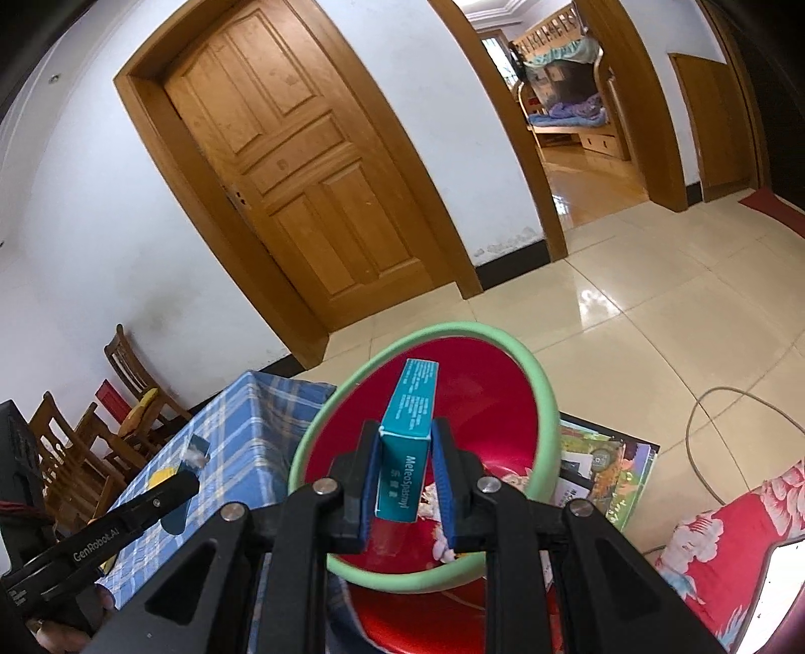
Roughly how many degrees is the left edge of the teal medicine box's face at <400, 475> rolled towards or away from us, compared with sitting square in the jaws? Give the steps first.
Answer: Normal (right, down, forward): (-0.05, 0.14, -0.99)
Line between the fingertips: (1.00, 0.00, 0.00)
Result: 3 degrees away from us.
